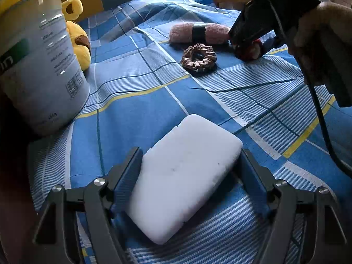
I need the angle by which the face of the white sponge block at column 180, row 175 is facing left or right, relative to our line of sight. 7 deg left
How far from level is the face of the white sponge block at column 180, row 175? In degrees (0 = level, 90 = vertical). 2 deg
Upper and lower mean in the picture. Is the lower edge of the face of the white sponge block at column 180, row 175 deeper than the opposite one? No
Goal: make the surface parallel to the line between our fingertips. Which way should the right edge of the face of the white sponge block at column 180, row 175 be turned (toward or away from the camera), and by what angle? Turn it 5 deg away from the camera
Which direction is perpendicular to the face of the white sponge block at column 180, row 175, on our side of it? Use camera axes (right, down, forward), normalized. x=-0.13, y=-0.59, z=-0.80
